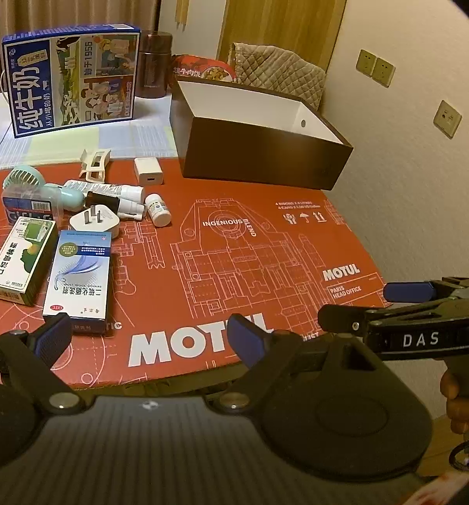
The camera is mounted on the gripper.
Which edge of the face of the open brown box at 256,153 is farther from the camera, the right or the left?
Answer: Right.
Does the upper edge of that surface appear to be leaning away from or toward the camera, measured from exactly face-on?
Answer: Toward.
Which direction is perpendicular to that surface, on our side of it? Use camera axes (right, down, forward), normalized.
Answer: x=0.22, y=0.79, z=-0.57
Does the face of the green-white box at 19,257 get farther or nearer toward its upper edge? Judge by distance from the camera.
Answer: Farther.
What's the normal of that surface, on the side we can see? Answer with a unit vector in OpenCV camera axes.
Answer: x=0.32, y=-0.64, z=-0.70
